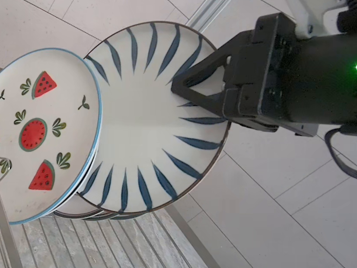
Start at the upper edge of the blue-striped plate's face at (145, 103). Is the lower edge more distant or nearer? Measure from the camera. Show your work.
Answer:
Normal (right, down, forward): x=-0.33, y=-0.16, z=-0.93
Result: Nearer.
